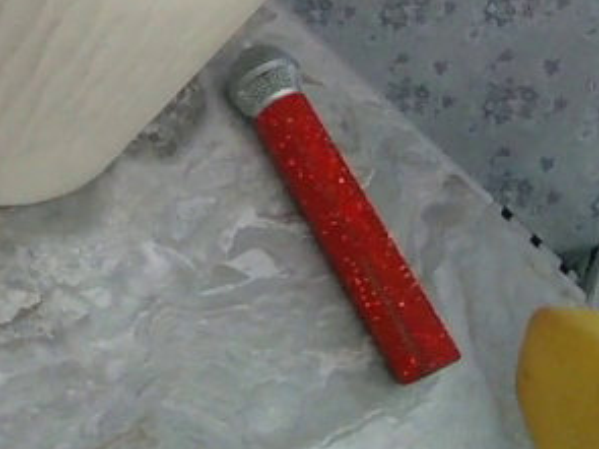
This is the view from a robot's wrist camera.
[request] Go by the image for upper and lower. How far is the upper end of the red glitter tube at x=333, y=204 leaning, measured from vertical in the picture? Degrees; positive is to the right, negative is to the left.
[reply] -30
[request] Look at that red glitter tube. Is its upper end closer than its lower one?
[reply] no
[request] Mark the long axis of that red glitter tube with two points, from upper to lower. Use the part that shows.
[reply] x=244, y=53 and x=431, y=373
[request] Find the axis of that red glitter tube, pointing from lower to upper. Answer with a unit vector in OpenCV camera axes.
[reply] x=-0.47, y=-0.87, z=0.18
